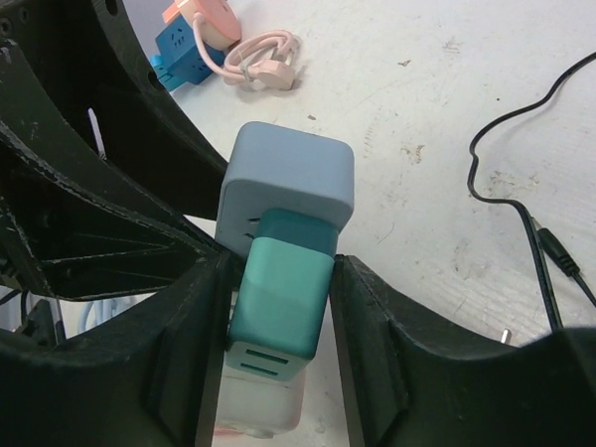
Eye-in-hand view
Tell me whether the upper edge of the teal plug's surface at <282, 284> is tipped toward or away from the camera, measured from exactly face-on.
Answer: Away.
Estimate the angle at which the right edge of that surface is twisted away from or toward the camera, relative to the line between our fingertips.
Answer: Away by 7 degrees.
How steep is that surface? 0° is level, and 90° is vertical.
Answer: 45 degrees.
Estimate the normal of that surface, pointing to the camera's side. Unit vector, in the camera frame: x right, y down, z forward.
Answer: [0.14, -0.44, -0.89]
